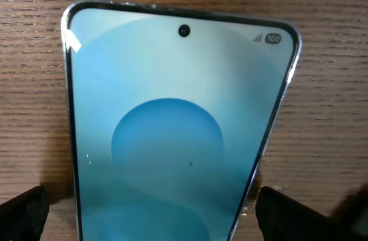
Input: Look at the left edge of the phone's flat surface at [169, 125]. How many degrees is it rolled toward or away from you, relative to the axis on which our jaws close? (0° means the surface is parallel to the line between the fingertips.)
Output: 1° toward me.
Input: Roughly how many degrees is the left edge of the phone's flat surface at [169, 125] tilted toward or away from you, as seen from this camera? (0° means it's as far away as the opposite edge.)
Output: 5° toward me.
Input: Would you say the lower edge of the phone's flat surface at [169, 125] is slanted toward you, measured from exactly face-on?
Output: No.
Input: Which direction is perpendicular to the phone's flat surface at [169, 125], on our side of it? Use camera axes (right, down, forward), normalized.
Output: x=0.13, y=0.40, z=-0.91
